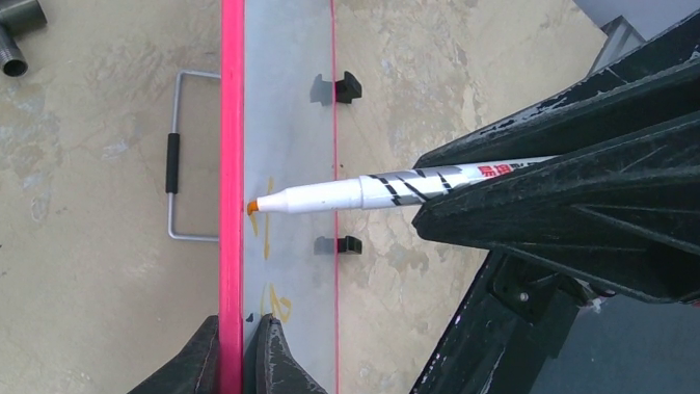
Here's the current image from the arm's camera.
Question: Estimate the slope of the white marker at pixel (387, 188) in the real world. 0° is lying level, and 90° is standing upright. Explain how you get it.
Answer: Ends: right (553, 163); left (247, 210)
Axis, left to right (right, down, forward): x=0.99, y=-0.14, z=0.05
Up: x=0.42, y=-0.20, z=-0.88
Result: 24°

